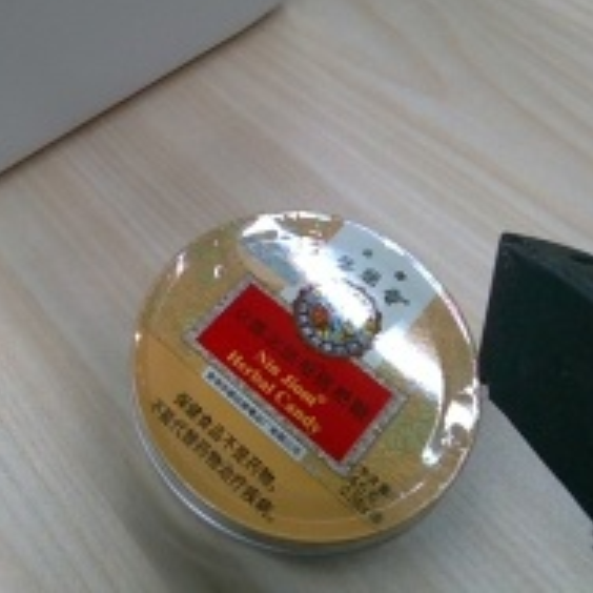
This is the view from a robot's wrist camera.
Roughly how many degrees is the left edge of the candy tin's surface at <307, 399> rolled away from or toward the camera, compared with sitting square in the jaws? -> 3 degrees away
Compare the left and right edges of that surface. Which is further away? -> right
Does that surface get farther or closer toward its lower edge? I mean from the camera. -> closer
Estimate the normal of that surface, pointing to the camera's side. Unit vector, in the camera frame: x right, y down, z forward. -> [0.12, -0.44, -0.89]
